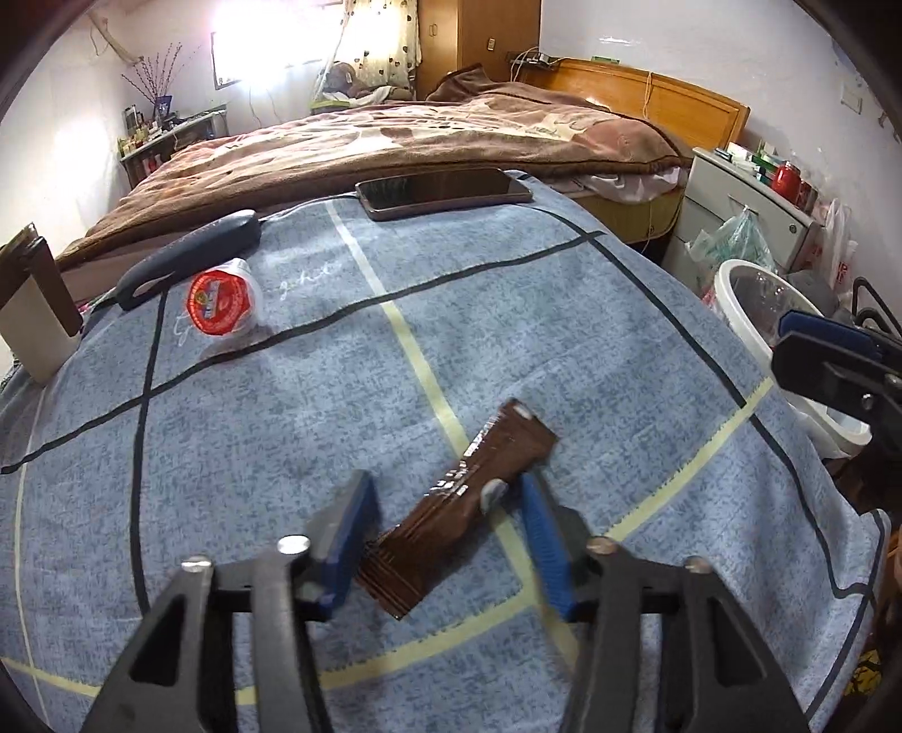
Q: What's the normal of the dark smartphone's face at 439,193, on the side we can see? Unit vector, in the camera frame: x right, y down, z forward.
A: [0.07, -0.60, -0.79]
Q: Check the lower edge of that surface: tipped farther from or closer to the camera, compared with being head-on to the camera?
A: Closer to the camera
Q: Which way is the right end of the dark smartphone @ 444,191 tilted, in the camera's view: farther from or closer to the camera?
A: Farther from the camera
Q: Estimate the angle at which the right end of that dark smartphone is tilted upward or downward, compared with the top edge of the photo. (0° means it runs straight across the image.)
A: Upward by 7°
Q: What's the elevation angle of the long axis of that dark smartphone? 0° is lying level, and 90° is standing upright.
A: 1°
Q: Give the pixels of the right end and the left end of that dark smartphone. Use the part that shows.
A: 531,185 and 358,206
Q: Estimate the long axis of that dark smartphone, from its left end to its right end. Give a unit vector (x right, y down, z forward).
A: [0.91, -0.30, 0.31]
